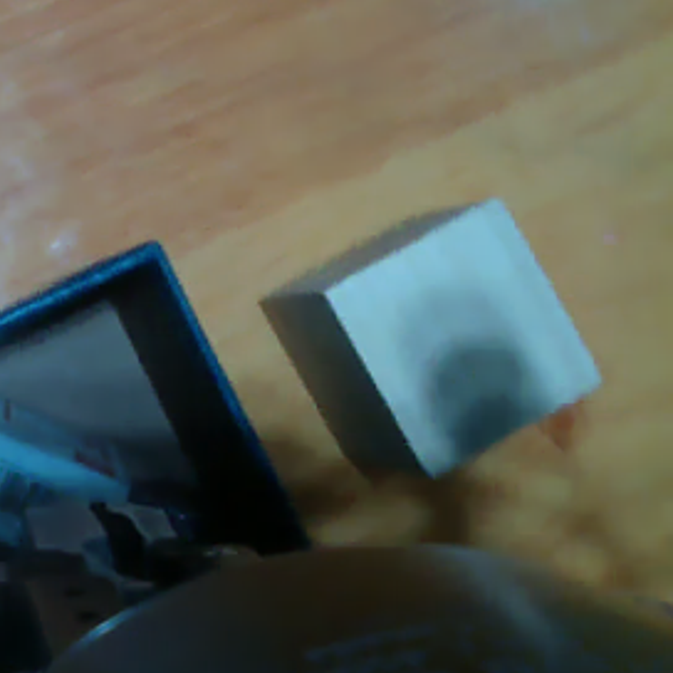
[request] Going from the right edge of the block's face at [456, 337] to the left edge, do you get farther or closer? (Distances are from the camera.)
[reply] Closer.
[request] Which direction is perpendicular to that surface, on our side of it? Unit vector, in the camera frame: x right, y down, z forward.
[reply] [0.35, -0.02, -0.94]
